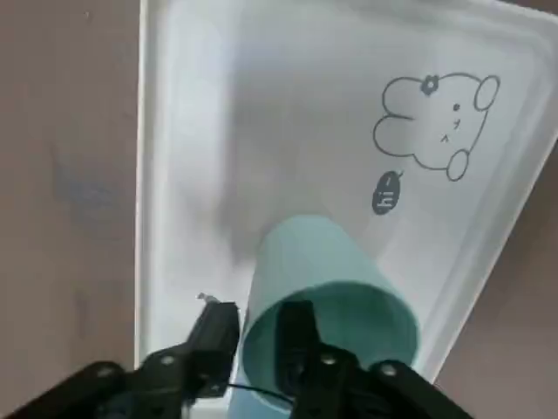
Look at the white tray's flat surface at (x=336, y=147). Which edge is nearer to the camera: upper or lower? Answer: Upper.
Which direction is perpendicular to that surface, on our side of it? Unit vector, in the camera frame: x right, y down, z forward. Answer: [0.07, 0.39, -0.92]
